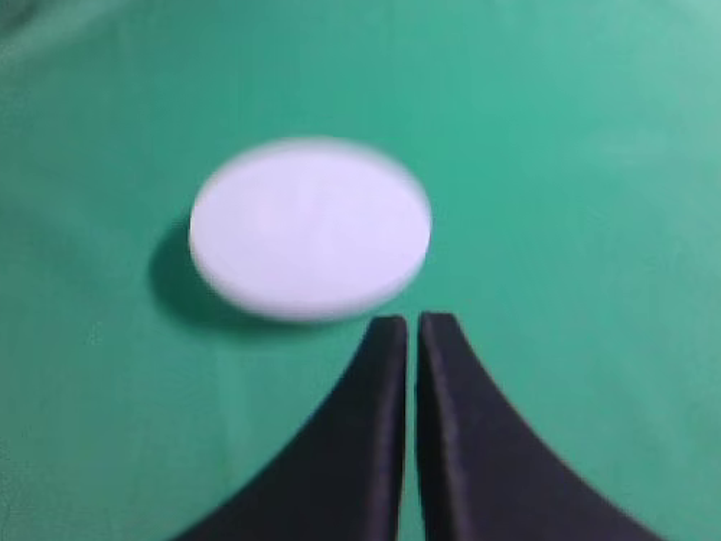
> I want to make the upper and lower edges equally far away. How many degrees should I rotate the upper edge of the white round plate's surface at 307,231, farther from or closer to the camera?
Turn it closer to the camera by 47°.
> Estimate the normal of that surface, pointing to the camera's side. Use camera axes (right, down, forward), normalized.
x=0.00, y=-0.70, z=-0.72
